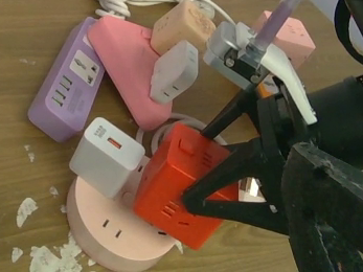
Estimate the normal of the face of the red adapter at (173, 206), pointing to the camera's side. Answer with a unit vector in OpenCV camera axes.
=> [-0.09, 0.55, -0.83]
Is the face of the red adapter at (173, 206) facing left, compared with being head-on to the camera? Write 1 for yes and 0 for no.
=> 1
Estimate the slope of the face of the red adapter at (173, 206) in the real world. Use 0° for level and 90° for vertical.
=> 76°.
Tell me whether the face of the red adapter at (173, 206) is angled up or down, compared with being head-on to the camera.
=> Down.
